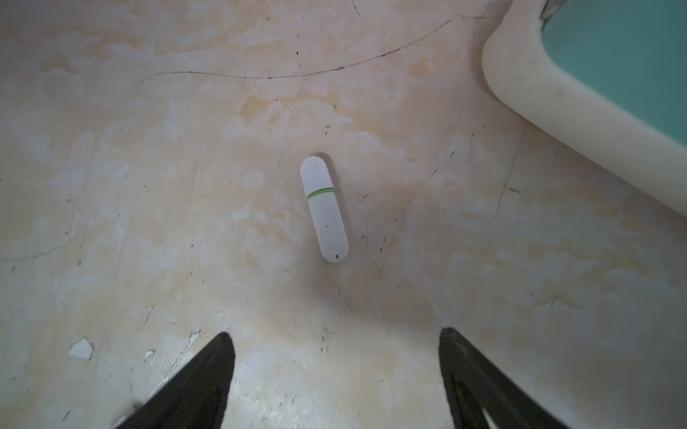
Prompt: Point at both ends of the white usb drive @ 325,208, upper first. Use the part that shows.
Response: 311,155 and 339,261

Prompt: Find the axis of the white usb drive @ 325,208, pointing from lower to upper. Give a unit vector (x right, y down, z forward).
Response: [-0.27, -0.96, -0.02]

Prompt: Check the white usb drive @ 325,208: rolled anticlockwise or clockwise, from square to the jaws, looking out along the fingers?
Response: Anticlockwise

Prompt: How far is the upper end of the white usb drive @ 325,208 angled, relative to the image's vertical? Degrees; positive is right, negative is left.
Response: -15

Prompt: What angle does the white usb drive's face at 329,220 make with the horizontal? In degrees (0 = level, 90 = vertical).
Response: 9°

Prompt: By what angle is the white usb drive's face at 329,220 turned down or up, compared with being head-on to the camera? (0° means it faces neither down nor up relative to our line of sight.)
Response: Down by 1°

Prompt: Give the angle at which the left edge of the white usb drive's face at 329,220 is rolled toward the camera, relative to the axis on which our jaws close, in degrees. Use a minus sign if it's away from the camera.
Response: 5

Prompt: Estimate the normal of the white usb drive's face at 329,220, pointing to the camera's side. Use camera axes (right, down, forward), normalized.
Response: [0.11, 0.00, -0.99]

